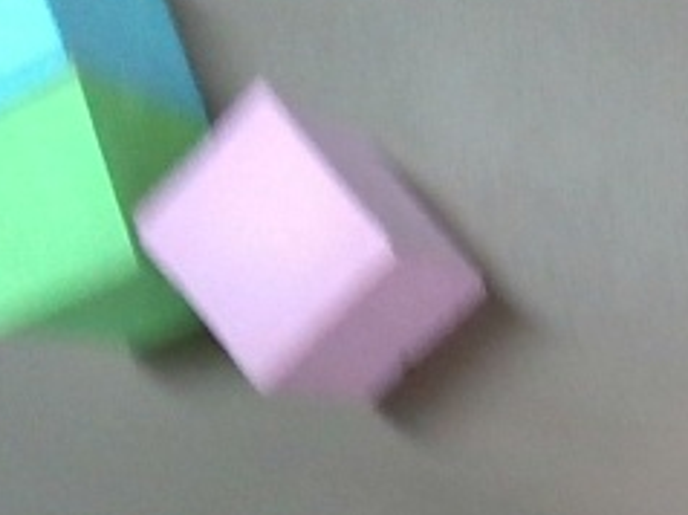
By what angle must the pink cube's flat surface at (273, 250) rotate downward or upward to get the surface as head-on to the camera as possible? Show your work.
Normal (right, down, forward): (-0.51, -0.17, -0.85)
Result: Turn it 11 degrees down
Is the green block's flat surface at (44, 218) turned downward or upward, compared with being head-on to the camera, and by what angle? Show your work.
Normal (right, down, forward): (-0.50, -0.16, -0.85)
Result: 12 degrees up
